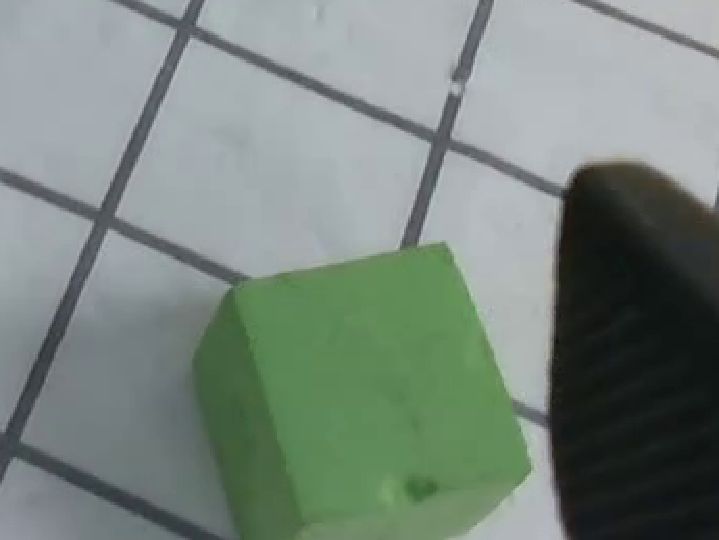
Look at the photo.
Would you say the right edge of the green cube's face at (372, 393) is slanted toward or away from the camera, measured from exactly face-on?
away
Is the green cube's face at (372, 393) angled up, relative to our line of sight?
yes
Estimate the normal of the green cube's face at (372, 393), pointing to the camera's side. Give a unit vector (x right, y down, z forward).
[0.25, -0.37, -0.90]
